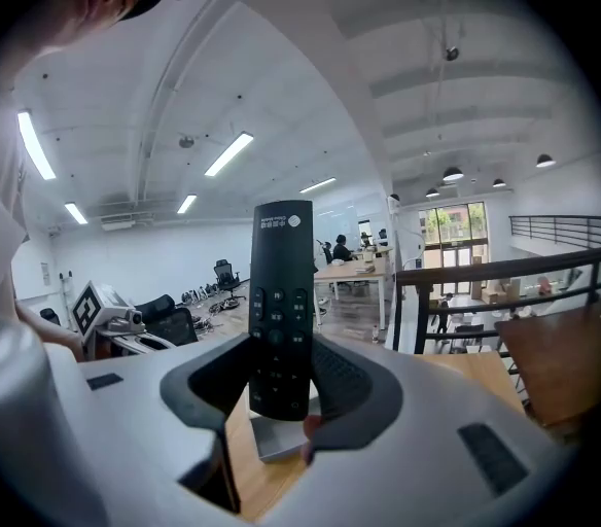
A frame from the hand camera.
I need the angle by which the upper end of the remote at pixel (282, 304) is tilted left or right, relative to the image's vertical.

0°

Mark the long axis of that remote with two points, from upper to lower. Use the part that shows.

(283, 200) and (282, 420)

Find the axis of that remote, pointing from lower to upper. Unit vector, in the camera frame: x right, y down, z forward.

(-0.01, -0.99, 0.13)

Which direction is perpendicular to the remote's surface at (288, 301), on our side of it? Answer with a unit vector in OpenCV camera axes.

(0.00, -0.13, -0.99)

